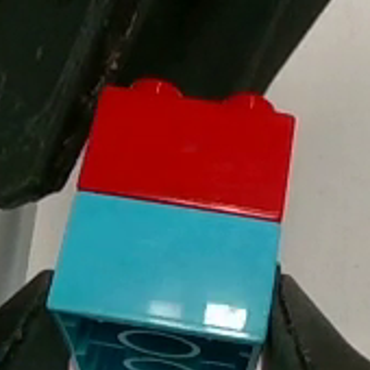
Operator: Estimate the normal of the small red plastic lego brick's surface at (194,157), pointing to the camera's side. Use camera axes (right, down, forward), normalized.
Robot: (0.04, -0.43, -0.90)
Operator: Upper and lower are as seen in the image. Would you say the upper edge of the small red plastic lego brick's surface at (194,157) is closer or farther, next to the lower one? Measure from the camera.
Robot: Farther.
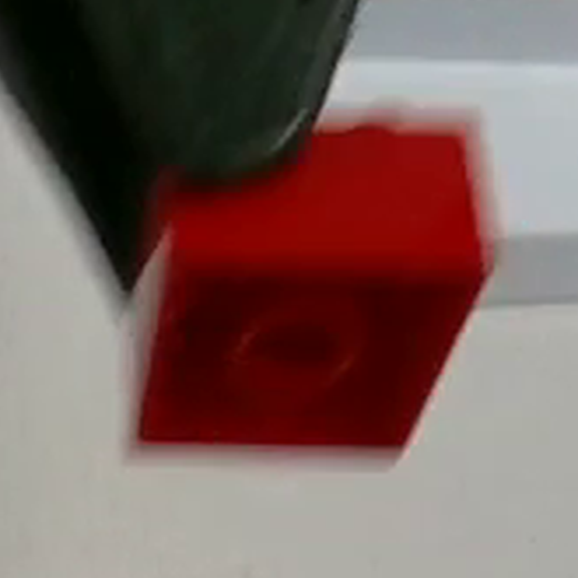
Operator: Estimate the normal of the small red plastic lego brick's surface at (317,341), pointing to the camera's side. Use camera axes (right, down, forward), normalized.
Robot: (0.11, 0.56, -0.82)
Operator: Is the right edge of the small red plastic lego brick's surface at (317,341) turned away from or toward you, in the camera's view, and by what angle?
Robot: 9° away.
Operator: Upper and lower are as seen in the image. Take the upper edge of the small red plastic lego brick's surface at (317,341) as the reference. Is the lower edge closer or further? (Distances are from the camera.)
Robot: Further.
